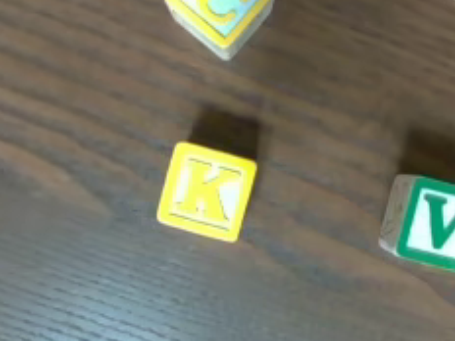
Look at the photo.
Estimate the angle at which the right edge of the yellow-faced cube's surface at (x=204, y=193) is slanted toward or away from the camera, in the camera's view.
4 degrees toward
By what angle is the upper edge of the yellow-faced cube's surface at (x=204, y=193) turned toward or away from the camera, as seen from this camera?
3 degrees toward
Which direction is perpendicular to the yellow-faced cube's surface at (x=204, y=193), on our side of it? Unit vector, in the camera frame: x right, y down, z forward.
[-0.04, 0.02, -1.00]
